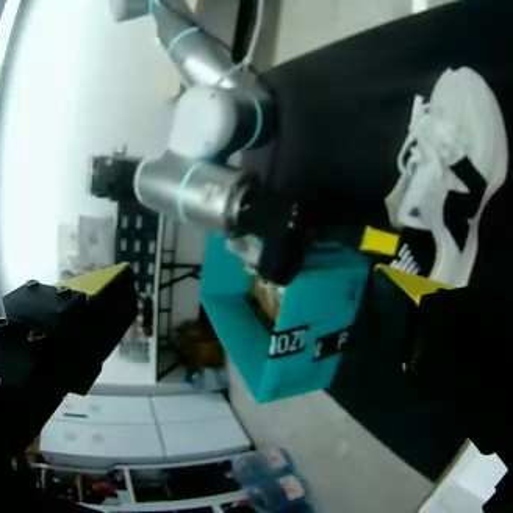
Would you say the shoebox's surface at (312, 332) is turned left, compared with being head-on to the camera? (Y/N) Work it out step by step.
Normal (right, down, forward): x=0.41, y=0.39, z=-0.83
Result: N
